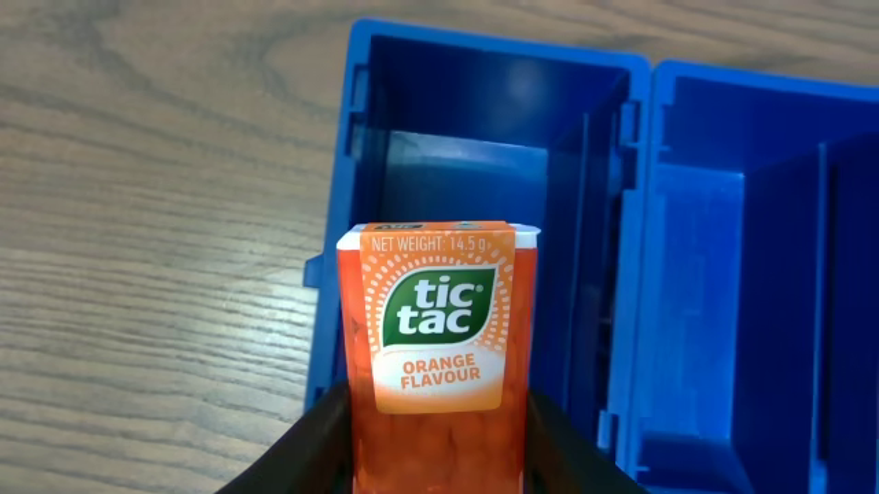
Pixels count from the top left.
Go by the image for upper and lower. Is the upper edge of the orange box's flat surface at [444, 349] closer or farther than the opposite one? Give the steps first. Normal (right, down, forward): x=0.01, y=0.19, z=-0.98
Result: Closer
